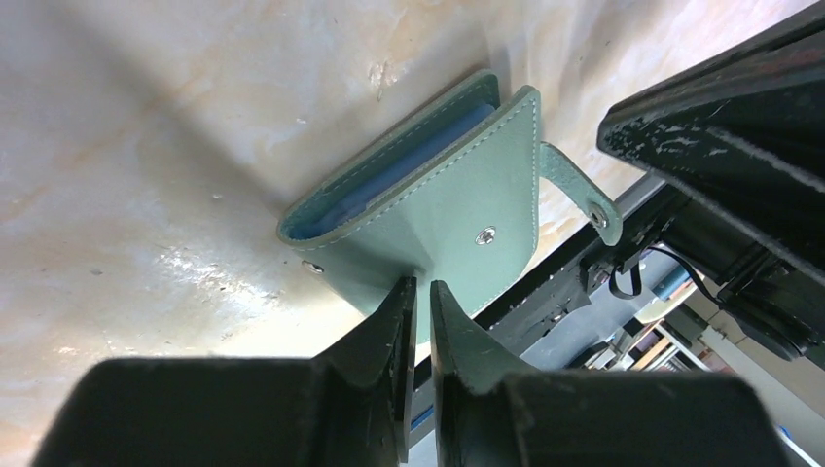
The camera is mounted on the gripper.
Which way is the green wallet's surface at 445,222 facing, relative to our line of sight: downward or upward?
Downward.
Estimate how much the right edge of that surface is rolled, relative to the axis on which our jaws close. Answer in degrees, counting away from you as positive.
30
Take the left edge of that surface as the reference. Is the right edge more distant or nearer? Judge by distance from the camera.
More distant.
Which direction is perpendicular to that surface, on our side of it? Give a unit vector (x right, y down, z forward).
[0.49, 0.65, -0.58]
